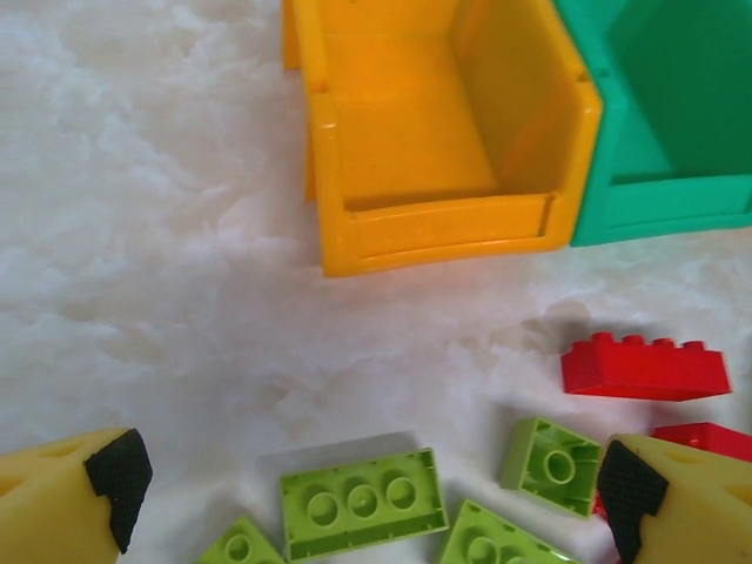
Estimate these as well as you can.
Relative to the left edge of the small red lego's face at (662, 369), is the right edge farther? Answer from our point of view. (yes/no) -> yes
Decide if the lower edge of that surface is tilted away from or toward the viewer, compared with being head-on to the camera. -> toward
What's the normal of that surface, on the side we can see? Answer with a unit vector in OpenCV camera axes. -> (0.16, -0.35, -0.92)
